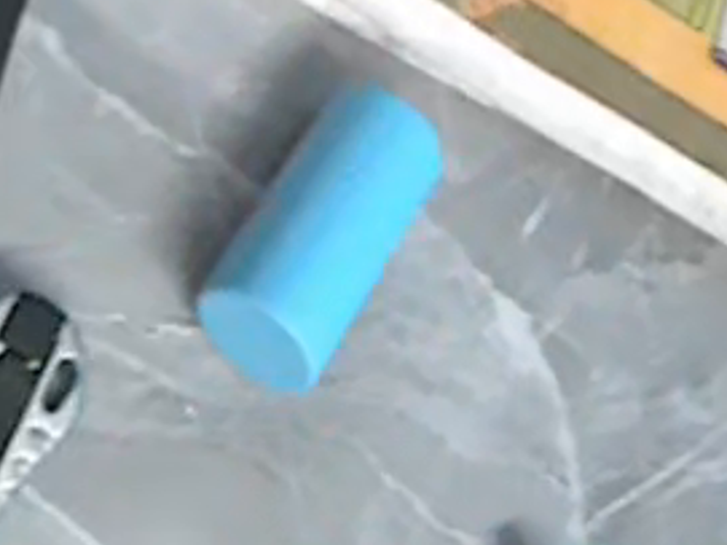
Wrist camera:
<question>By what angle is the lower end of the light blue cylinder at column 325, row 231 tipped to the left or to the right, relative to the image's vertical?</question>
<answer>to the left by 32°</answer>
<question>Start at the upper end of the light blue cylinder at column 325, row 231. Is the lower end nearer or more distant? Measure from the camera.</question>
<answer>nearer</answer>
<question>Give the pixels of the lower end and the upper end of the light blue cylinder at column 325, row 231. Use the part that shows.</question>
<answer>column 242, row 367 and column 406, row 101</answer>
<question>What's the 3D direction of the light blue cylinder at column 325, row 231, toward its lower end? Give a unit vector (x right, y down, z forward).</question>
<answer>x=-0.47, y=0.72, z=-0.50</answer>
